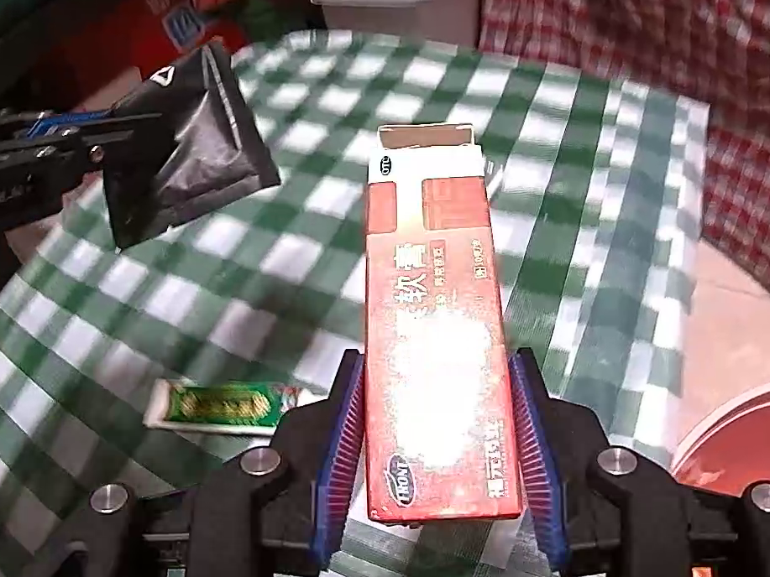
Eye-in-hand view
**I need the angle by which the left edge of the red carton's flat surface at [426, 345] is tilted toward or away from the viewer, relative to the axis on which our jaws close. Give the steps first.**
Normal (right, down, forward): (-0.13, -0.47, -0.87)
Line between the fingertips: (1.00, 0.01, -0.10)
Result: 3 deg away.

